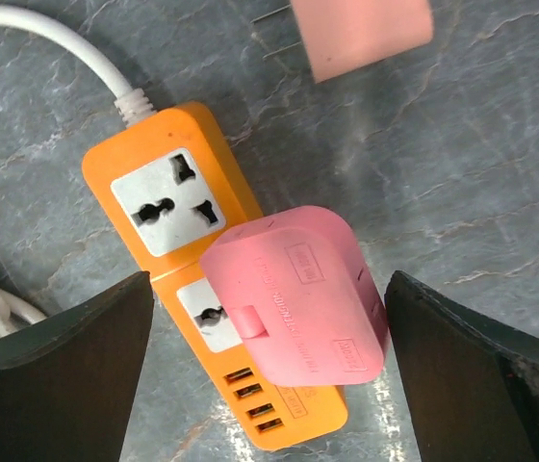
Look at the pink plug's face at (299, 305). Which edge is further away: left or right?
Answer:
Left
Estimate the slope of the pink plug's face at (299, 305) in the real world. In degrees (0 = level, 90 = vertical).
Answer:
19 degrees
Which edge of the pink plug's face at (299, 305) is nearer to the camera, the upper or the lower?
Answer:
Upper
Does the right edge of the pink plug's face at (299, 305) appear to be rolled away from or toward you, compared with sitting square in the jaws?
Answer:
Toward
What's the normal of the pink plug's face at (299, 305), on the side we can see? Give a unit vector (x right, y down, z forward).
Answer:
(-0.35, 0.44, -0.83)
